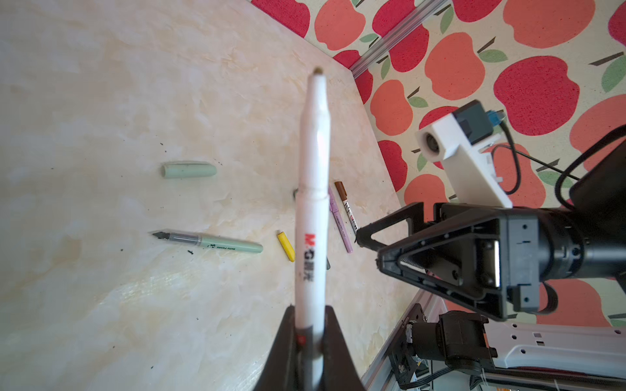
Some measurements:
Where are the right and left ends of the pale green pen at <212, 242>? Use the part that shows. <262, 248> and <152, 234>
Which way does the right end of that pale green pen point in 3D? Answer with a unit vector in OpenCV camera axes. x=0.71, y=0.25, z=0.65
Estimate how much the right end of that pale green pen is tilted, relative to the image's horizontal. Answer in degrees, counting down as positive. 7
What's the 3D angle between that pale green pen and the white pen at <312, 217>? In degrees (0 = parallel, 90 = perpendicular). 68°.
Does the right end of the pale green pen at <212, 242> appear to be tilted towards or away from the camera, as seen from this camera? Away.
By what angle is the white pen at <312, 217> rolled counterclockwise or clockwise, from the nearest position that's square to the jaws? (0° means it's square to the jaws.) Clockwise by 2°.
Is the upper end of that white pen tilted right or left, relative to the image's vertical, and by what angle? Right by 2°.
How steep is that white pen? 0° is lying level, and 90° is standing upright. 30°.
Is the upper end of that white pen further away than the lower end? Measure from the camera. No.
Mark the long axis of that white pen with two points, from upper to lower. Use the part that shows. <317, 67> and <307, 390>
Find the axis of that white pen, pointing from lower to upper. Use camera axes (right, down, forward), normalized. x=0.03, y=-0.97, z=-0.24
